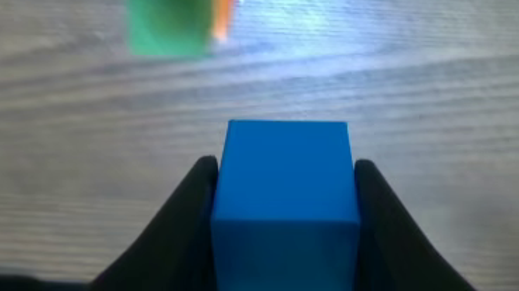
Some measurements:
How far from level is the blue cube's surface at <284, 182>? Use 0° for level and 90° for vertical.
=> 82°
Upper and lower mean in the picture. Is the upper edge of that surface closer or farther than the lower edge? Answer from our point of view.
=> farther
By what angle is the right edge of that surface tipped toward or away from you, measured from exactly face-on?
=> away from me by 3°
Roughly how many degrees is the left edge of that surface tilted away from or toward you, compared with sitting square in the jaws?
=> toward me by 1°
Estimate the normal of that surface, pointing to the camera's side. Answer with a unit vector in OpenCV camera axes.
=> (0.01, -0.73, -0.68)
